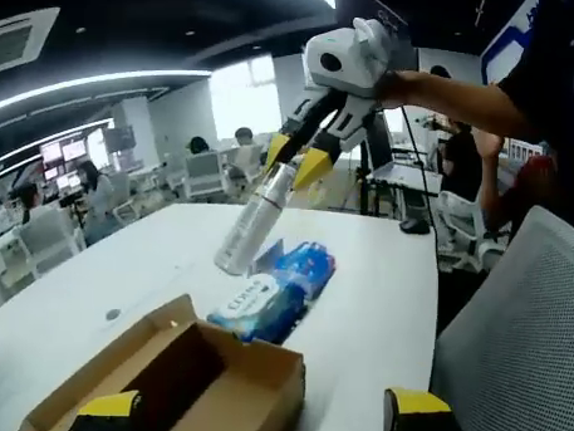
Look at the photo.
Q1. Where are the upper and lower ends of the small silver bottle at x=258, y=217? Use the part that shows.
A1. x=290, y=164 and x=226, y=271

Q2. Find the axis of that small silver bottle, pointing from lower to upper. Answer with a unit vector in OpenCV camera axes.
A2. x=0.51, y=-0.86, z=0.10

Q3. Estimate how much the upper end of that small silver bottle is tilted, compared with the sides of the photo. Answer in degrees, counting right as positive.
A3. 30

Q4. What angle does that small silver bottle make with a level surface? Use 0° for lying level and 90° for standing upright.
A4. 47°

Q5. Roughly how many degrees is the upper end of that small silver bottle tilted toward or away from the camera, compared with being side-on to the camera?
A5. away from the camera by 2°

